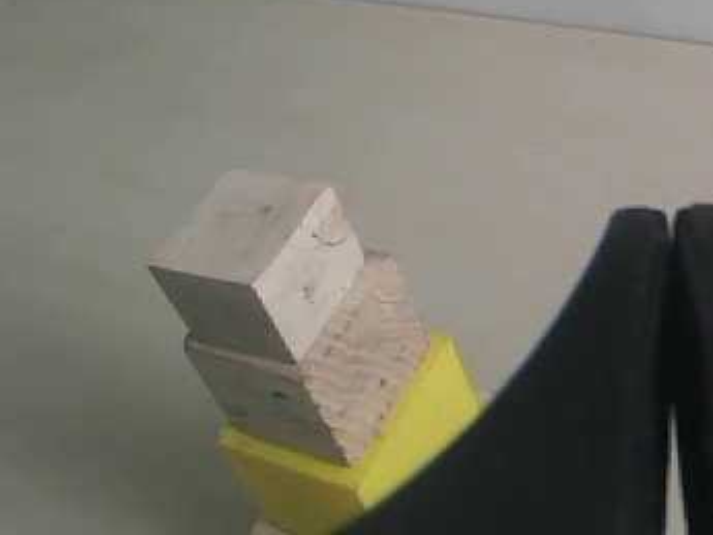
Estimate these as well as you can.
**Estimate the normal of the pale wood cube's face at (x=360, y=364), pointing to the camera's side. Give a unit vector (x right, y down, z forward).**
x=0.73, y=0.26, z=-0.63

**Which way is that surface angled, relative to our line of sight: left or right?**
right

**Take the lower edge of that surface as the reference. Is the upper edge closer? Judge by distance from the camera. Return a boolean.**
true

